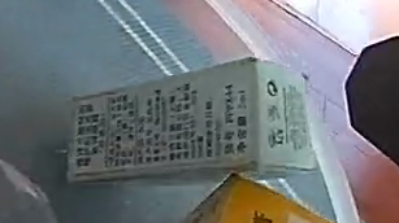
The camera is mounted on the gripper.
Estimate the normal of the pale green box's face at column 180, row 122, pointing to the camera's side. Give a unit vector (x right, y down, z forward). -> (-0.57, -0.15, -0.81)
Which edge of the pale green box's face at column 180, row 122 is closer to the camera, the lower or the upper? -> lower
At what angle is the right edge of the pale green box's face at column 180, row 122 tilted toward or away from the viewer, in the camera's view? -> 36 deg toward
